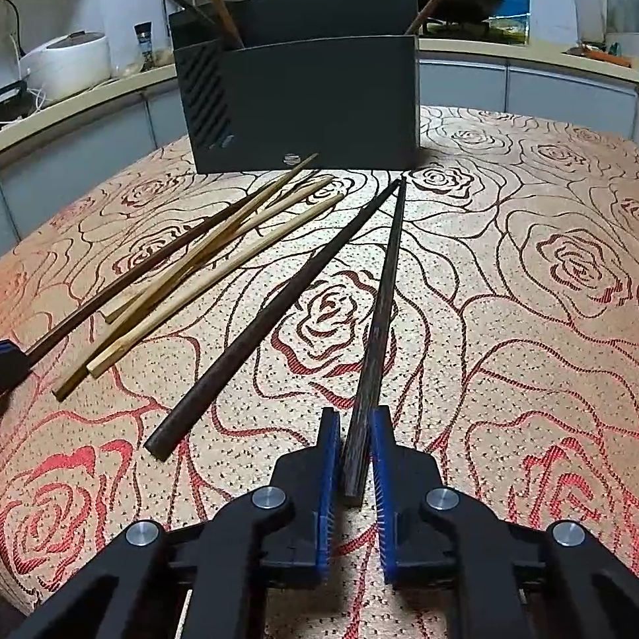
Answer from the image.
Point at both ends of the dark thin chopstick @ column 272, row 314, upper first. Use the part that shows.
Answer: column 399, row 178 and column 152, row 455
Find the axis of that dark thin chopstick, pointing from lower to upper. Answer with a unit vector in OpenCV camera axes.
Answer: (0.46, -0.60, 0.65)
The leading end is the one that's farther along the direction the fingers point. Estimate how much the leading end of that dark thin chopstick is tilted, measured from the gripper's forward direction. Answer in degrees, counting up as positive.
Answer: 27
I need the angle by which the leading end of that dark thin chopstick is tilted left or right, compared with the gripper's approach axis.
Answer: 26° right
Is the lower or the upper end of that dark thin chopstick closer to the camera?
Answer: Lower
